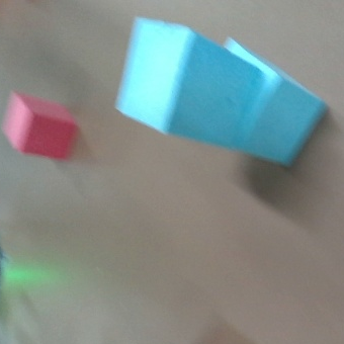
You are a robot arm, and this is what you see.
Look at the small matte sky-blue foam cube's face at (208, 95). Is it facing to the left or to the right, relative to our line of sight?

to the right

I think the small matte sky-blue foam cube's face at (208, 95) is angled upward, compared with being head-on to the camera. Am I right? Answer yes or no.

no

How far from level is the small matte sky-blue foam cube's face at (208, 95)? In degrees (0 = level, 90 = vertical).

89 degrees

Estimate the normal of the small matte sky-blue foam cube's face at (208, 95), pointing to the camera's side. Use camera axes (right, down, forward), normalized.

(0.52, 0.32, -0.80)

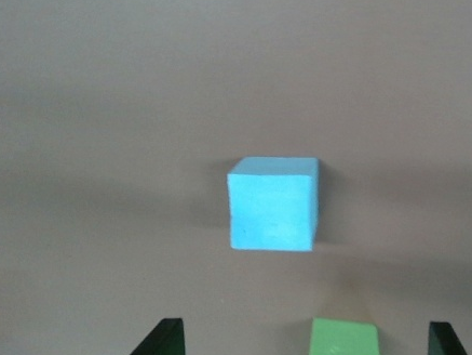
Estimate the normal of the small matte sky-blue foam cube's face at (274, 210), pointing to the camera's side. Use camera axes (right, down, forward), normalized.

(-0.25, 0.26, -0.93)

